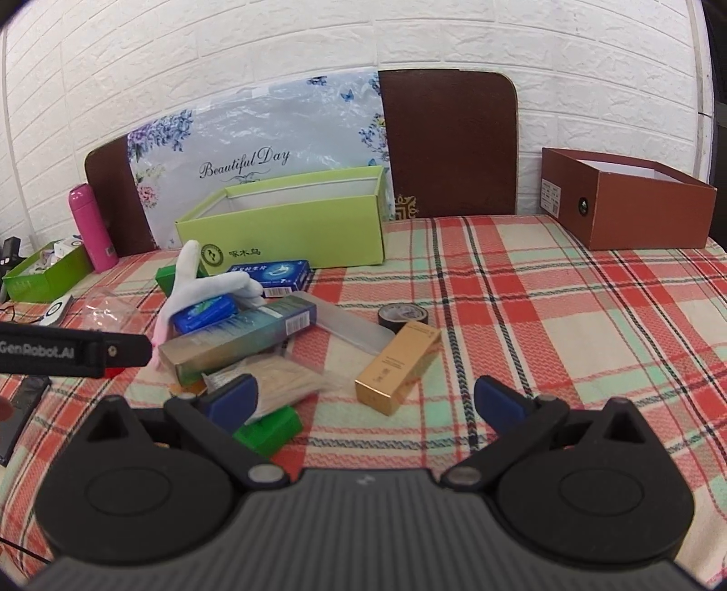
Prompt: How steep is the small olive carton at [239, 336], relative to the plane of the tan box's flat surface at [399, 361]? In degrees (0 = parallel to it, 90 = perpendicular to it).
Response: 14 deg.

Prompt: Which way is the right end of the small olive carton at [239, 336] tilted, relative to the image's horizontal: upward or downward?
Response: Up.

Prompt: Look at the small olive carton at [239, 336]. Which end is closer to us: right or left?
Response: Left.

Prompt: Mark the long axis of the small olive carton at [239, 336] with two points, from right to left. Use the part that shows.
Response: [314, 303] and [164, 369]

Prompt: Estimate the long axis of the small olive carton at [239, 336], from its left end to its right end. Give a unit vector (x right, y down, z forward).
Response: [0.60, -0.29, 0.75]

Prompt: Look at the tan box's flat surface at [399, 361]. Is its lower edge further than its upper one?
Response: No.

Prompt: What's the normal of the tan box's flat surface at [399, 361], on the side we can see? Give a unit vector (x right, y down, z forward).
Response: [-0.08, -0.82, -0.57]

